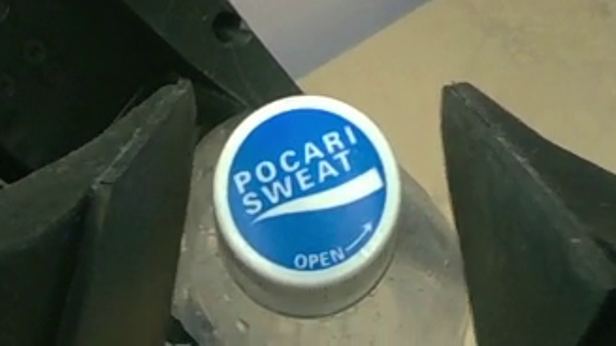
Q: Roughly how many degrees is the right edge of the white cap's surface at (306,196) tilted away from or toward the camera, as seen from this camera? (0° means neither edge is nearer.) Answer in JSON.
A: {"direction": "toward", "degrees": 4}
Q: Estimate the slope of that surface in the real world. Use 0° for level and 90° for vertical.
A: 23 degrees
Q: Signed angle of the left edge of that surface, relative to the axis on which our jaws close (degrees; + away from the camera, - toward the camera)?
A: 3
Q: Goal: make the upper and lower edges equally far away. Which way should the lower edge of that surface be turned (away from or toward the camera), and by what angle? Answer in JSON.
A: {"turn": "away", "degrees": 16}
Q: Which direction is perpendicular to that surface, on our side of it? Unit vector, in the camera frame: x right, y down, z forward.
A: [-0.07, -0.29, -0.95]
